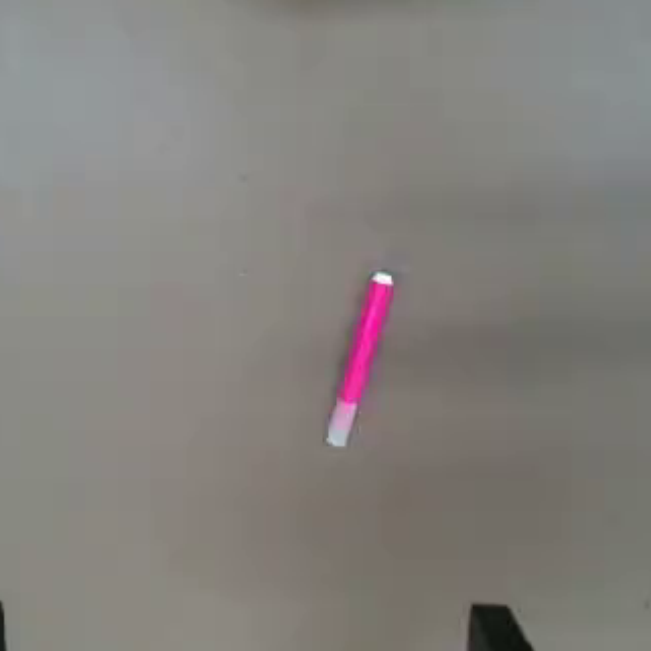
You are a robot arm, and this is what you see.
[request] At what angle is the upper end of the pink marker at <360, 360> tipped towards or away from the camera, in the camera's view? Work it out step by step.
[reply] Ends: upper <386, 273>; lower <334, 446>
Axis, lower to upper (right, down, forward): (0.27, -0.95, -0.18)
Result: 13 degrees towards
